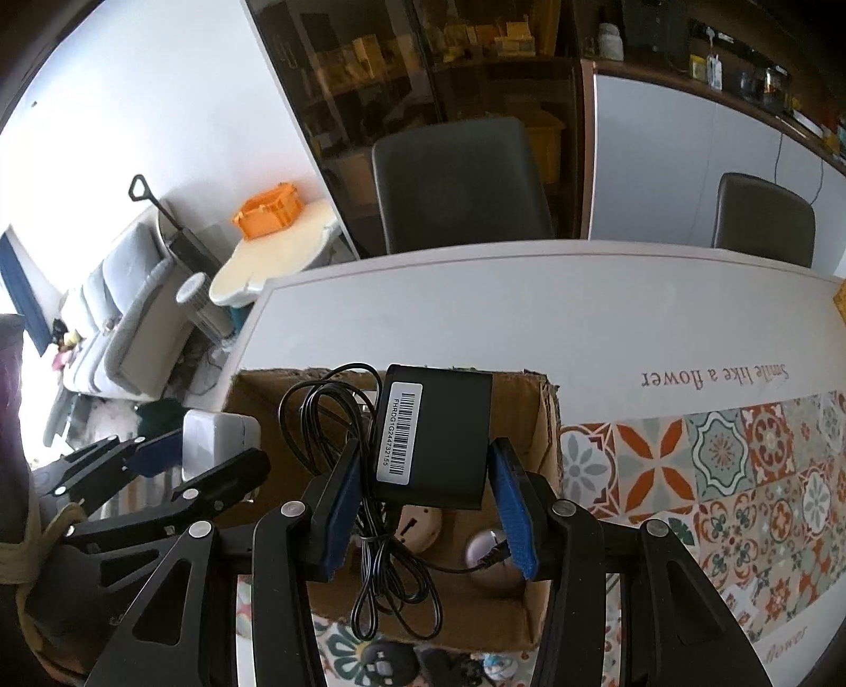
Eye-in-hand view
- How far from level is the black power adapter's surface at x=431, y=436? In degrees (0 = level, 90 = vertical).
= 14°
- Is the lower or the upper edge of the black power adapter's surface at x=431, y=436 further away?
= the upper edge
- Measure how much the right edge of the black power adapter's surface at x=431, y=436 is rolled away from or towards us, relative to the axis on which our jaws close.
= towards us by 4°
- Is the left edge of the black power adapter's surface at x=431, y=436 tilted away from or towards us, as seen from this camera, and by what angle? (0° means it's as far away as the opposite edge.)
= away from us by 3°
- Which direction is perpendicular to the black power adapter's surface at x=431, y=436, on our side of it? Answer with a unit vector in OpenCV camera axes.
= [-0.08, -0.43, -0.90]
